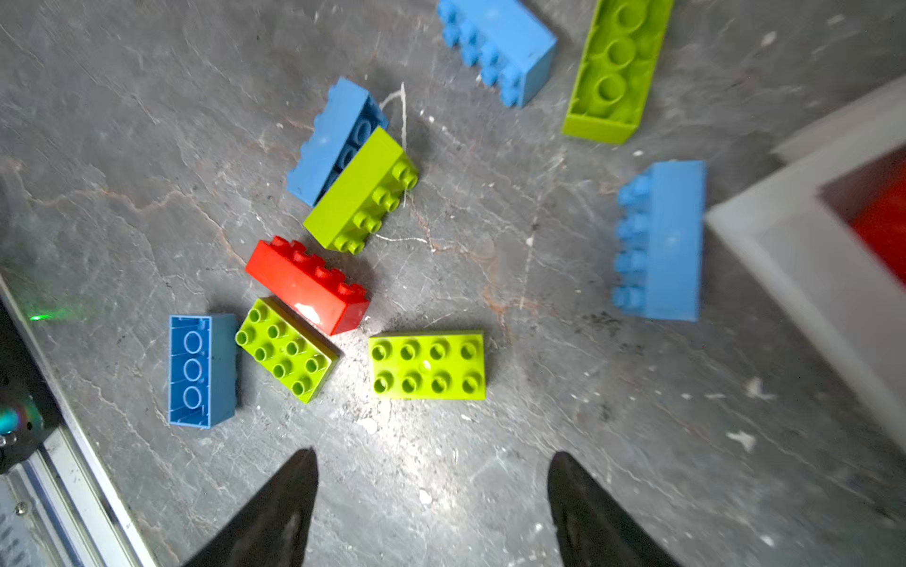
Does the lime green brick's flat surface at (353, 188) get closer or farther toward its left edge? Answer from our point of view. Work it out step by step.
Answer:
Normal (right, down, forward): (-0.14, 0.01, -0.99)
Result: farther
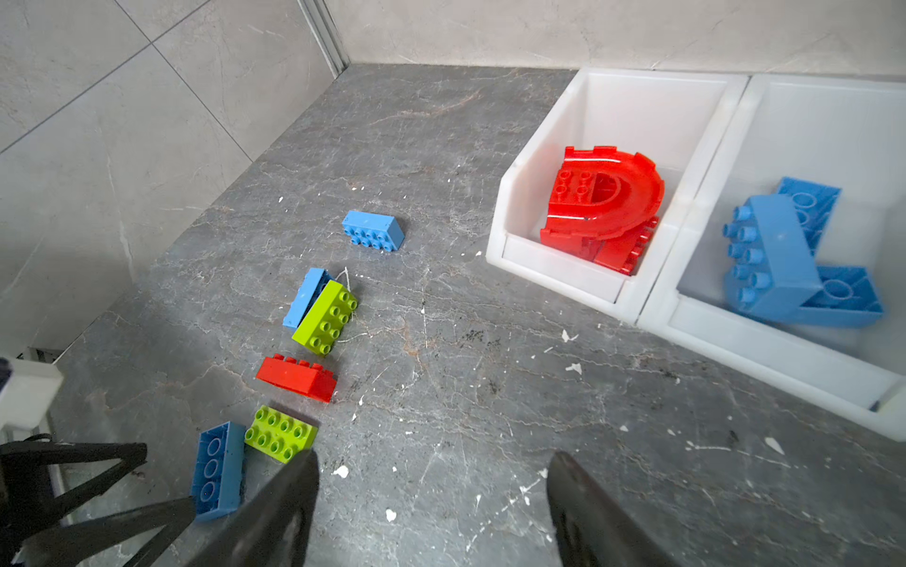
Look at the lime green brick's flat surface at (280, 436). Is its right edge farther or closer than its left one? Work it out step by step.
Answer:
Normal (right, down, forward): (-0.23, -0.53, -0.82)
Result: closer
